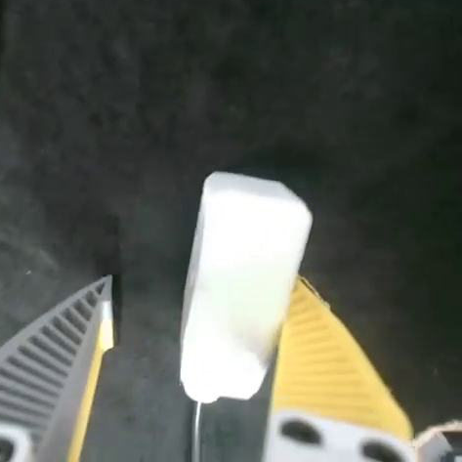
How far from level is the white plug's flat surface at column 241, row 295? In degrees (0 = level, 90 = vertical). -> 5 degrees.
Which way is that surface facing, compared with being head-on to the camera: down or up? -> Down.
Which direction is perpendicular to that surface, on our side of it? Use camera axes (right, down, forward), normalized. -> [0.07, 0.38, -0.92]
